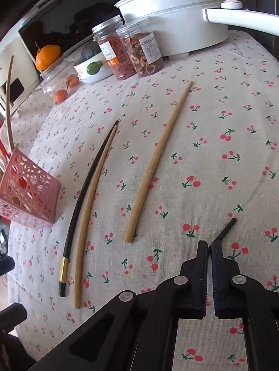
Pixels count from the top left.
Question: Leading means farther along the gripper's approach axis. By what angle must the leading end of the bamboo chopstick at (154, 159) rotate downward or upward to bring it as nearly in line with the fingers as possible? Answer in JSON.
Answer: {"turn": "down", "degrees": 55}

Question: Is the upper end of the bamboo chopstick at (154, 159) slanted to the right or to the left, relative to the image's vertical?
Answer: Right.

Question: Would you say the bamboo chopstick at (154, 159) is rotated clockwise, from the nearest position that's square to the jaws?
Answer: Yes.

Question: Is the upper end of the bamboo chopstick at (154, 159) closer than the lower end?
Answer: No.

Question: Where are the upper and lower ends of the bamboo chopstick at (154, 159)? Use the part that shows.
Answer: (192, 81) and (127, 242)

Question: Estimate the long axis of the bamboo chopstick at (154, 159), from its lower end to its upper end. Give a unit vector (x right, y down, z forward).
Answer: x=0.33, y=-0.89, z=0.31

